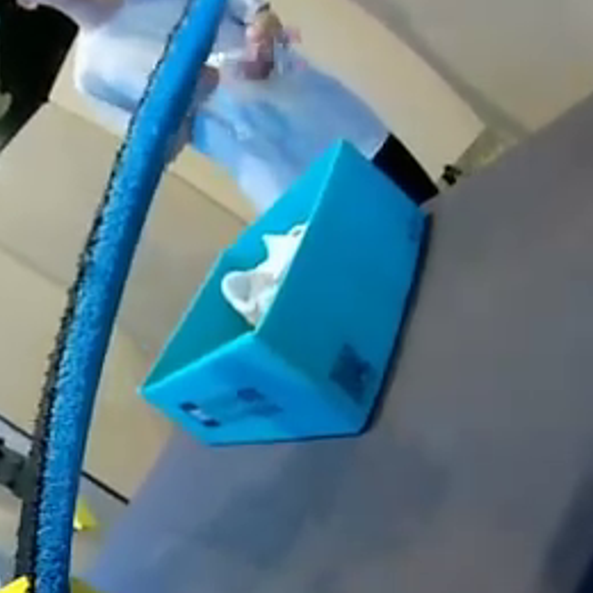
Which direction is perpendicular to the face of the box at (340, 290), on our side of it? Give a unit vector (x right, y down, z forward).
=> (0.57, -0.29, -0.77)
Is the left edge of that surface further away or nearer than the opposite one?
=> nearer
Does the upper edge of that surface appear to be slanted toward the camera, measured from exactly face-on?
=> no
